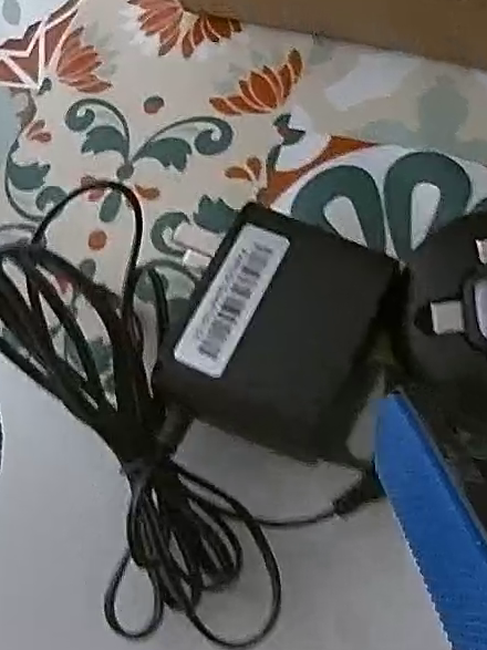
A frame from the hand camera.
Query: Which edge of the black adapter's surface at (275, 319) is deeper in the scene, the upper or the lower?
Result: the upper edge
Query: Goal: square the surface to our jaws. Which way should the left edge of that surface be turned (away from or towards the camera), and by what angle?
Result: turn it 9 deg towards the camera
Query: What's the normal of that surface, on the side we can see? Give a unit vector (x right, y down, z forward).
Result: [-0.08, -0.36, -0.93]
